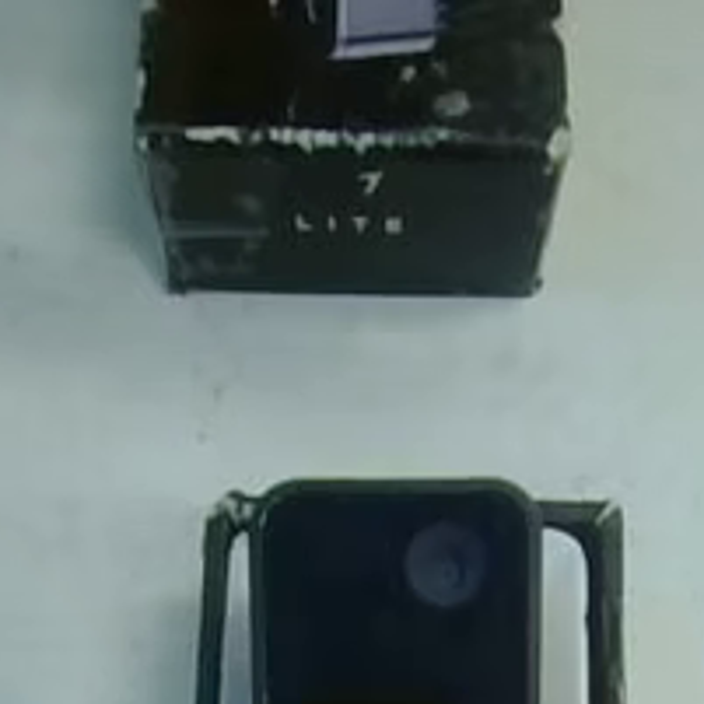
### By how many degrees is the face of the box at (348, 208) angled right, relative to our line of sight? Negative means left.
0

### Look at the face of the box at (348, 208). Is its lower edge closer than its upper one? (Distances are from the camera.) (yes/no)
no

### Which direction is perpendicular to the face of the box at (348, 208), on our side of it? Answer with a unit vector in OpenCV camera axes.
x=0.00, y=0.75, z=-0.66

